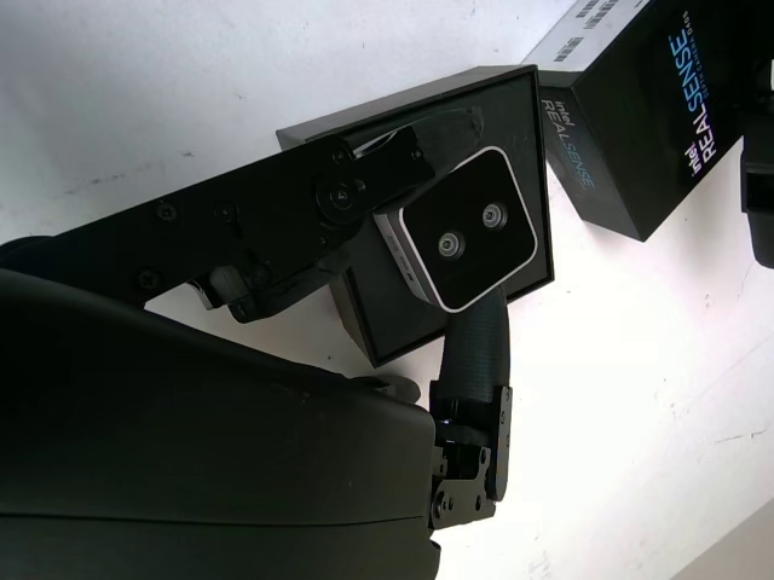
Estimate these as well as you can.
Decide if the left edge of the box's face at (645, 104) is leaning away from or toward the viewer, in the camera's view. Toward the viewer
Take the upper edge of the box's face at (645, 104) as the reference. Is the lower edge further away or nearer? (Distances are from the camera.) Further away
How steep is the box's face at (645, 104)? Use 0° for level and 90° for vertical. 2°
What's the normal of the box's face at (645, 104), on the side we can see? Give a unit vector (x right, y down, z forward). [0.39, 0.43, -0.81]
